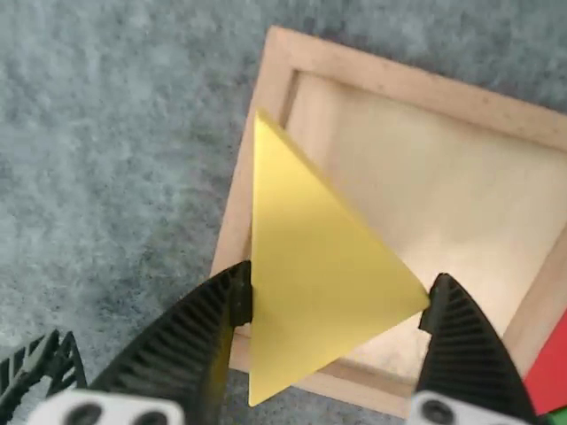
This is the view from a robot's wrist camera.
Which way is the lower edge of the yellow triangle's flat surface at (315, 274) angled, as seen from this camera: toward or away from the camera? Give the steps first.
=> Normal (right, down, forward): (-0.15, 0.36, -0.92)
Result: Away
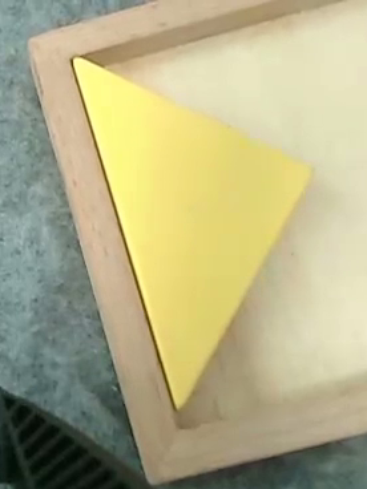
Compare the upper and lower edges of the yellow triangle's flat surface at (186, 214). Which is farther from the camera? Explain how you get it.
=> Normal (right, down, forward): (0.10, -0.32, -0.94)
Result: Upper
